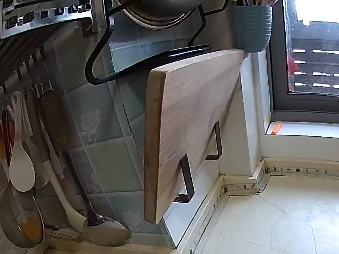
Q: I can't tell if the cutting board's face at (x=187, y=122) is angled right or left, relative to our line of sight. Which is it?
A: Right
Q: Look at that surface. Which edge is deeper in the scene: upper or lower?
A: The lower edge
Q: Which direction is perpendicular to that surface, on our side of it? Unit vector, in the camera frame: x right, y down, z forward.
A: (0.87, 0.26, -0.41)
